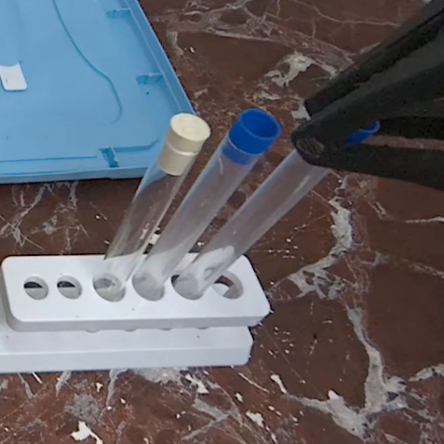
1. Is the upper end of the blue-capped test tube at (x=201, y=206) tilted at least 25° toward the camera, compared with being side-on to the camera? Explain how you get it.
Ends: upper (x=268, y=113); lower (x=138, y=292)
Axis, lower to upper (right, down, forward): [0.43, -0.57, -0.70]
Result: yes
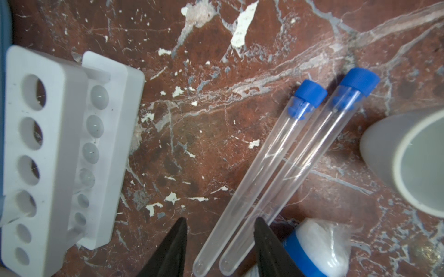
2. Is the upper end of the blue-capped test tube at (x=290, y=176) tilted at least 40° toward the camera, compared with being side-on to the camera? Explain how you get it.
Ends: upper (x=368, y=70); lower (x=220, y=271)
Axis, lower to upper (right, down, forward): [0.49, -0.83, -0.26]
Result: no
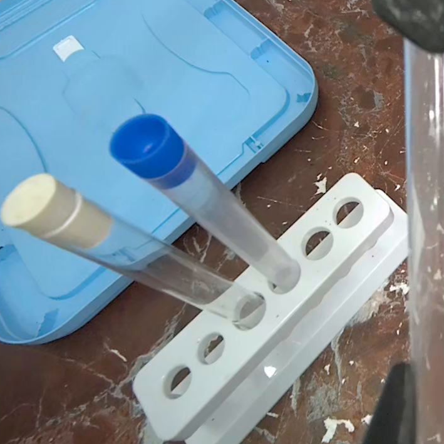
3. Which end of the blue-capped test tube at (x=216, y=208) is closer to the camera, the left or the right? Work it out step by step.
Ends: right (x=295, y=284); left (x=125, y=122)
Axis, left to right (right, down, forward): [0.44, 0.42, 0.79]
Result: left
